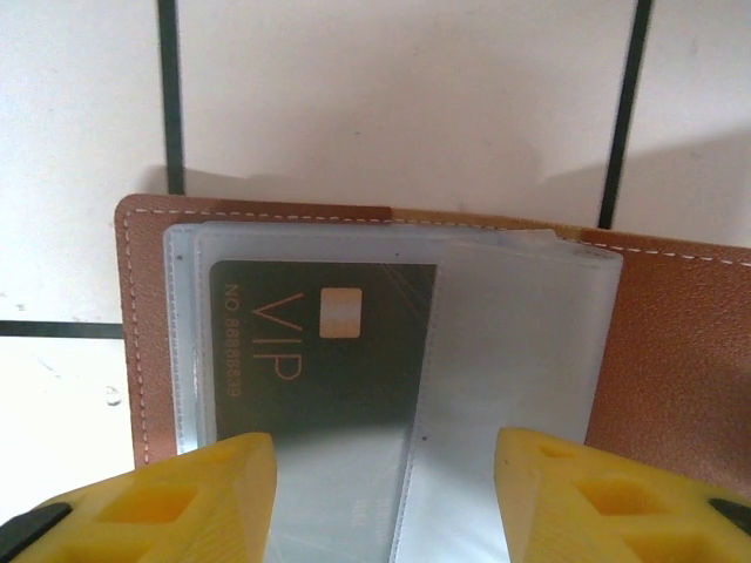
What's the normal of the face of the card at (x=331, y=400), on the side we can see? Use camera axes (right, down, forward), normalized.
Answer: x=0.14, y=0.28, z=-0.95
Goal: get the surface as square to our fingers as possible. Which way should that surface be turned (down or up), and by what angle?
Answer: Turn it down by 9 deg
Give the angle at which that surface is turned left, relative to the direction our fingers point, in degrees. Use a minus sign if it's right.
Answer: -8
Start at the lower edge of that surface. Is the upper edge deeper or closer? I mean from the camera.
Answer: Closer
